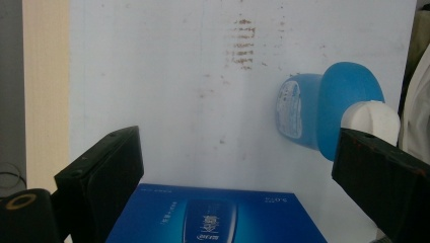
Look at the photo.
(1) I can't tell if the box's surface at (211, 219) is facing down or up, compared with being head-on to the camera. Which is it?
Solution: Up
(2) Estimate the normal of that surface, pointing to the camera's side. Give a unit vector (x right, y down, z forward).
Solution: [0.06, -0.99, -0.11]
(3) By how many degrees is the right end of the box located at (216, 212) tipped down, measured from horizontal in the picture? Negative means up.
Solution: 2
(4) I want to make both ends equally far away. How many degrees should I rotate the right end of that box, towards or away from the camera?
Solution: Turn it towards the camera by 5°
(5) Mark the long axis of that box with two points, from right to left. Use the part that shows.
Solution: (322, 216) and (112, 208)
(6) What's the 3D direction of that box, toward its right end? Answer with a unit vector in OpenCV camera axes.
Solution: [1.00, 0.06, 0.05]
